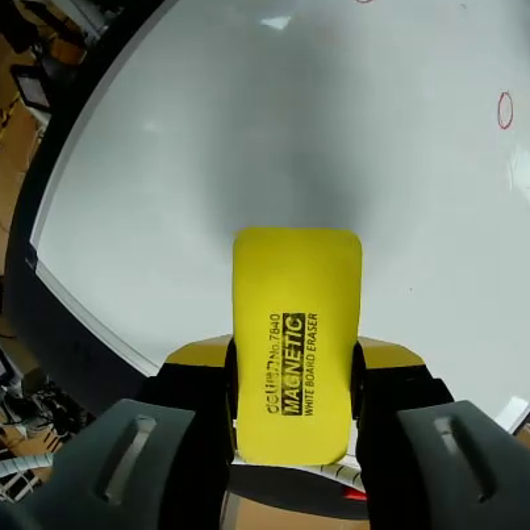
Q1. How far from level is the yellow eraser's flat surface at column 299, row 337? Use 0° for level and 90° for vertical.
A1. 13°.

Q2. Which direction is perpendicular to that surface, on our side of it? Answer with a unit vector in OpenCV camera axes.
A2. [-0.07, -0.04, -1.00]

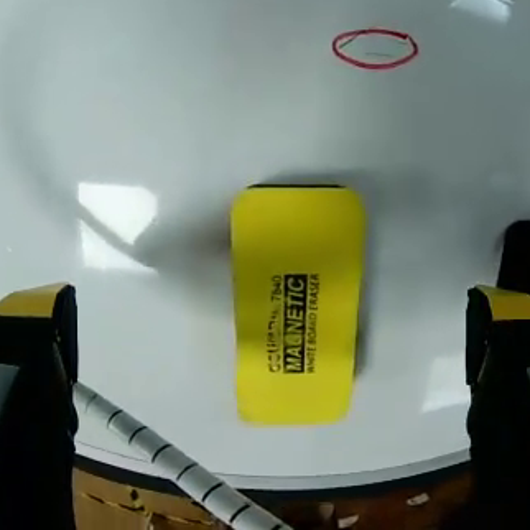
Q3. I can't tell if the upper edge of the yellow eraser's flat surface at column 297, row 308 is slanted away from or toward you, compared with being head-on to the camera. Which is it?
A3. Toward.

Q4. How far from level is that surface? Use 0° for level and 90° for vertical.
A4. 3°.

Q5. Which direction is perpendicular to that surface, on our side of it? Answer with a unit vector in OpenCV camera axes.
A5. [-0.06, 0.29, -0.96]

